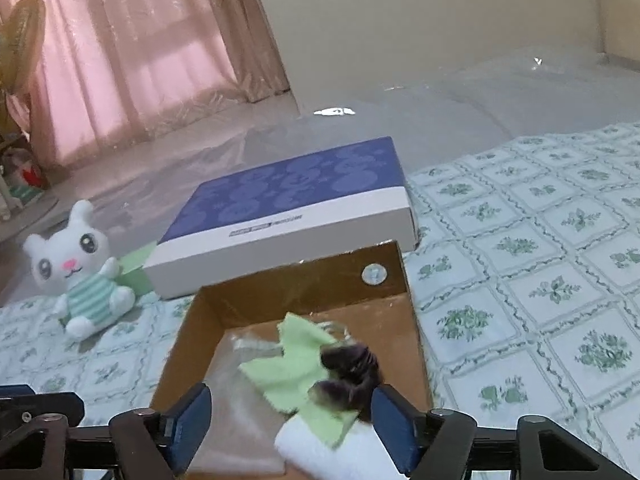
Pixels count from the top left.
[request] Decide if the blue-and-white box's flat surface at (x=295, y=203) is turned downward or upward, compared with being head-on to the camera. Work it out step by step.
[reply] Normal (right, down, forward): [-0.28, -0.83, -0.49]
Result: upward
